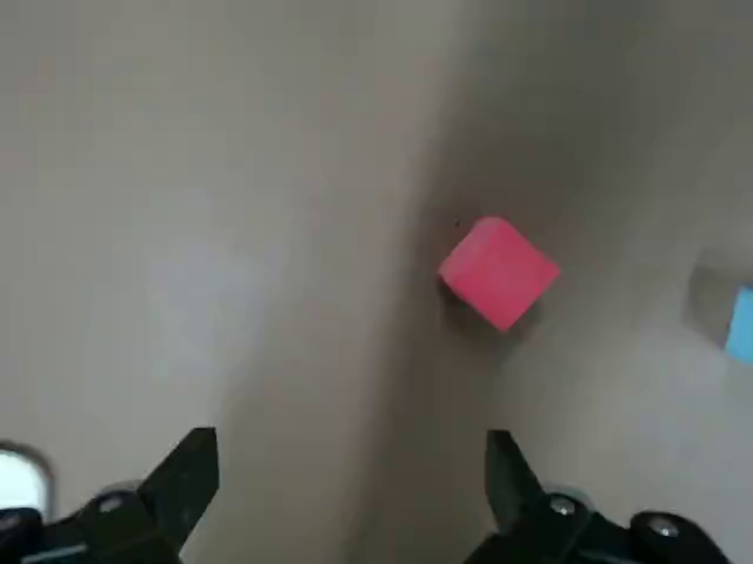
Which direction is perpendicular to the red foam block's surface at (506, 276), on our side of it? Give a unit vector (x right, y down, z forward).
(-0.01, 0.18, -0.98)
